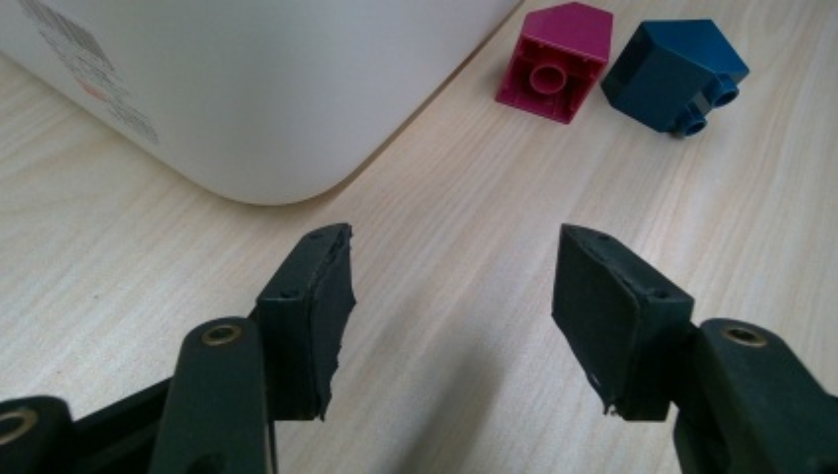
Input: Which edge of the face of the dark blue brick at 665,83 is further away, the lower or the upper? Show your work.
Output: Normal (right, down, forward): [-0.53, 0.68, -0.51]
Result: Lower.
